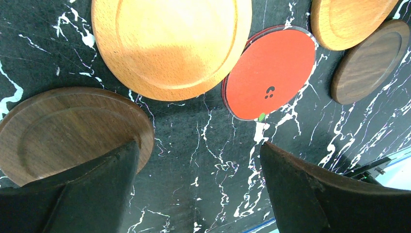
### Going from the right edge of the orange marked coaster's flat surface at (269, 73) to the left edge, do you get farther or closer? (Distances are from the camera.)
closer

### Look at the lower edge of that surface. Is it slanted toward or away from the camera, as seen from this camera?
away from the camera

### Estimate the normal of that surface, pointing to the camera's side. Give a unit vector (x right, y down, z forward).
[0.40, 0.57, -0.72]

